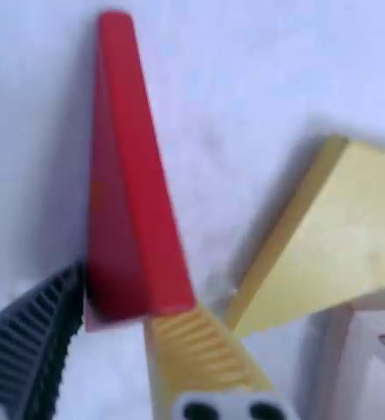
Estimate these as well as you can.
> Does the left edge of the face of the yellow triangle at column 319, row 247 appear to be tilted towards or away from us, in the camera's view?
towards
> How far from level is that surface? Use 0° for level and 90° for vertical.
1°
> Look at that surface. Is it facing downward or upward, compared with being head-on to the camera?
down
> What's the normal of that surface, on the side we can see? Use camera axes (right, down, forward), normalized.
[0.18, 0.43, -0.88]
